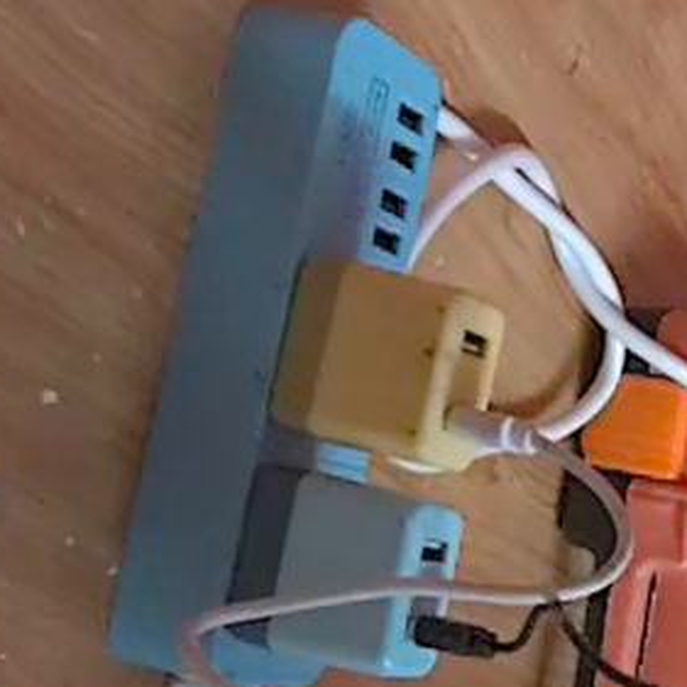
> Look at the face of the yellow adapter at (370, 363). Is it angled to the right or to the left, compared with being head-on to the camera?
left
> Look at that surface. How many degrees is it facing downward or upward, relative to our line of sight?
up by 11 degrees
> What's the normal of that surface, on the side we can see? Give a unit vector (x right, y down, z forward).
(-0.47, -0.18, -0.86)
